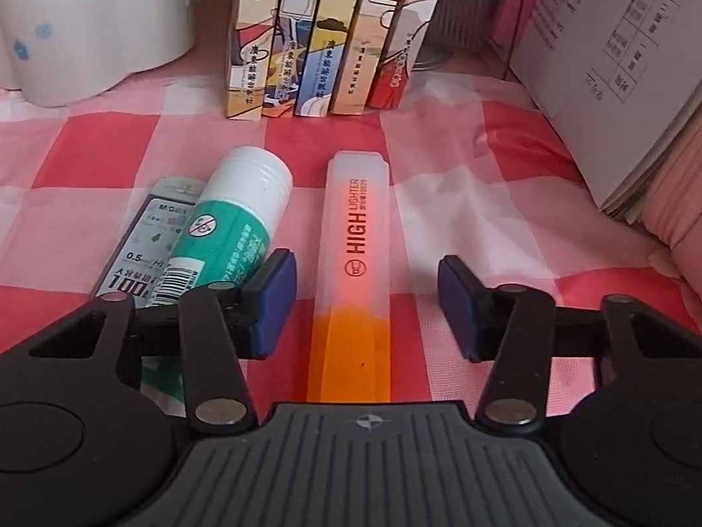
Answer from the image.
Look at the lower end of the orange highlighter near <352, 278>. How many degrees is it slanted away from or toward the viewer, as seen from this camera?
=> toward by 39°
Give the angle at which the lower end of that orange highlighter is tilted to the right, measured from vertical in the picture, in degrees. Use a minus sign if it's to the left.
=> -1
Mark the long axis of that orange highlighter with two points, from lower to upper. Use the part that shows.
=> <351, 403> and <354, 151>
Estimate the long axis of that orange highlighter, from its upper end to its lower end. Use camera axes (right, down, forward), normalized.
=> x=-0.02, y=0.79, z=-0.61
